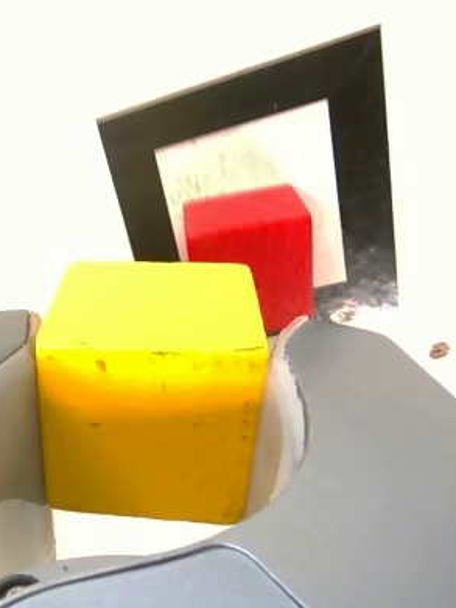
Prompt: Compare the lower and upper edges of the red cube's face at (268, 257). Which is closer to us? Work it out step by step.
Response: Normal (right, down, forward): [0.07, 0.43, -0.90]
Result: The upper edge

